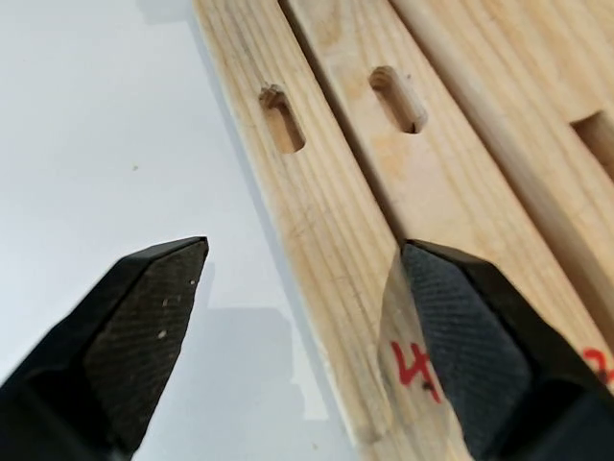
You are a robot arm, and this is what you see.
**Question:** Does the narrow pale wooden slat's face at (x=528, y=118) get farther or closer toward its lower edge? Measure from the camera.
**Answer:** Closer.

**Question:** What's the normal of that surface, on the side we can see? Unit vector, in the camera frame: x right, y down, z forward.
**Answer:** x=-0.09, y=-0.26, z=-0.96

